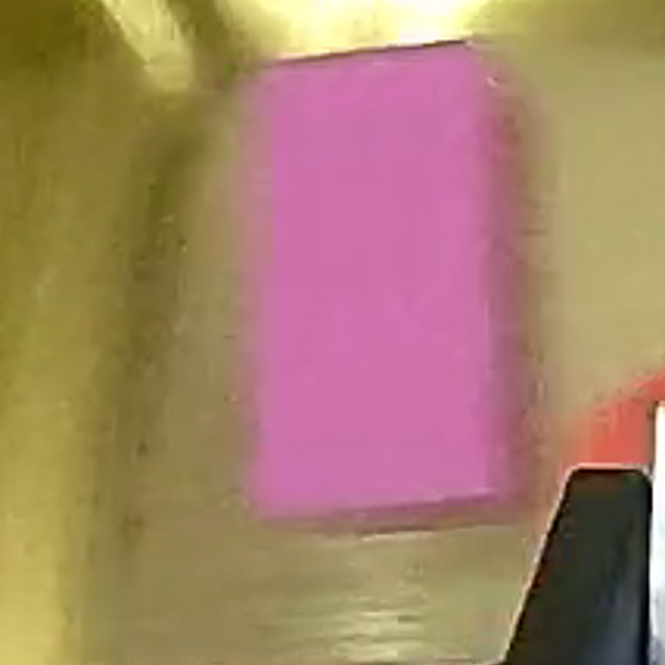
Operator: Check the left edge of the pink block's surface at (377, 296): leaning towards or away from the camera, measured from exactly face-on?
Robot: away from the camera
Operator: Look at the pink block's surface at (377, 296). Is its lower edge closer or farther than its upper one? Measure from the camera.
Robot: closer
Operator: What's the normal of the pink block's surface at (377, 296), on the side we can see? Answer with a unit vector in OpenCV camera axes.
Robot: (-0.30, -0.32, -0.90)
